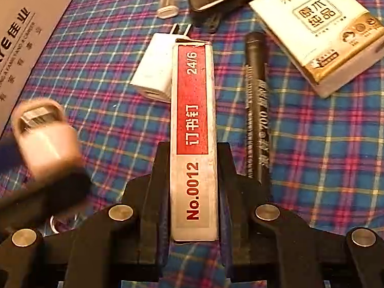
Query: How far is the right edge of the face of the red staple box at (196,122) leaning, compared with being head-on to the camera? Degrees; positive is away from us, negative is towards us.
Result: 2
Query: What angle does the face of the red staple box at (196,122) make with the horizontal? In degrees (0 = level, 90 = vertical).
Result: 27°
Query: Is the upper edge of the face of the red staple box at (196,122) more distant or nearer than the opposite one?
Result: more distant
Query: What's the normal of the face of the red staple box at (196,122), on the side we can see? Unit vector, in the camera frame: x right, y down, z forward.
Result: x=0.03, y=-0.24, z=-0.97
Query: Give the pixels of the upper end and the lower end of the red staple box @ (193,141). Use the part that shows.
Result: (191,37) and (196,244)
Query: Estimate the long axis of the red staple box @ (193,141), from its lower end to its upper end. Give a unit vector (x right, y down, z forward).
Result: x=-0.02, y=-0.97, z=0.22
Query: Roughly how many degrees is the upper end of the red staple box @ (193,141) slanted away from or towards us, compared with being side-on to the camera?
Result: 15° away
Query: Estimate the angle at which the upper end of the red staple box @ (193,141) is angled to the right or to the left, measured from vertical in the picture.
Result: 1° left
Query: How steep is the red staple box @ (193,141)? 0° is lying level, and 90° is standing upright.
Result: 8°
